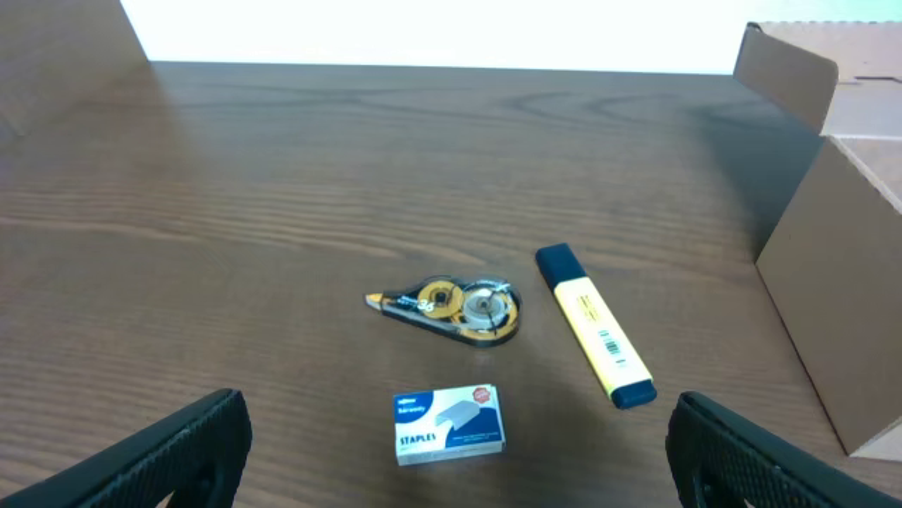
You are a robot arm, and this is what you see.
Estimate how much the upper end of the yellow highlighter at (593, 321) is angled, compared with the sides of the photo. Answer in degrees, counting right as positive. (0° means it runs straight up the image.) -29
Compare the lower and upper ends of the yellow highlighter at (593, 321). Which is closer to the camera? lower
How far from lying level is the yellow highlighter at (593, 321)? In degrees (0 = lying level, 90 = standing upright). 1 deg
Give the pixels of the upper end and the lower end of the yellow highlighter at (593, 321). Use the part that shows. (550, 243) and (640, 406)
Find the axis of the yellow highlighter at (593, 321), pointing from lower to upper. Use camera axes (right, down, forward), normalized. (-0.22, -0.68, 0.70)
